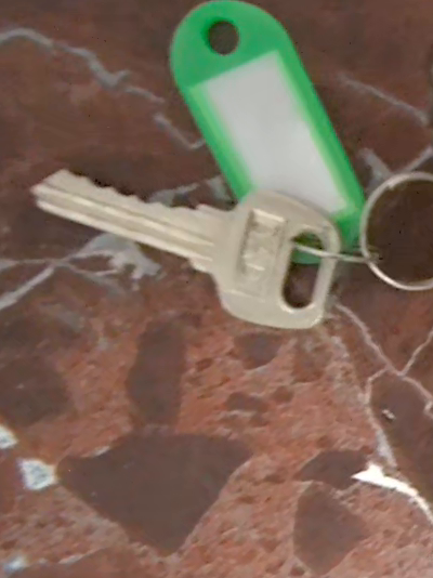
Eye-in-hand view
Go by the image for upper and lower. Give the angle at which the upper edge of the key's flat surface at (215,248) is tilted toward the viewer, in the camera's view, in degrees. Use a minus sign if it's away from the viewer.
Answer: 5
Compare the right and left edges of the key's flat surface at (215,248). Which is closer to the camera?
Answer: right
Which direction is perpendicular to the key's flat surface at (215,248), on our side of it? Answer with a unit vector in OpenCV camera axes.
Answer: (-0.32, 0.13, -0.94)
